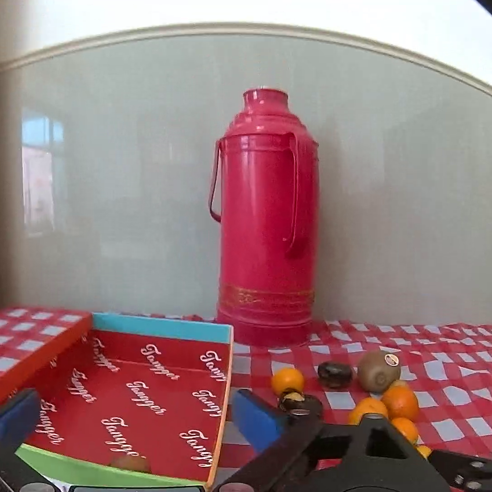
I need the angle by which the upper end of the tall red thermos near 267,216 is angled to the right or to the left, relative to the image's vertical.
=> 1 degree left
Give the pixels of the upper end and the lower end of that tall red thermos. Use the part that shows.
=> 259,88 and 262,346
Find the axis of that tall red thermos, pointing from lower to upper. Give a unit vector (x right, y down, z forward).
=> (0.02, -0.99, -0.10)
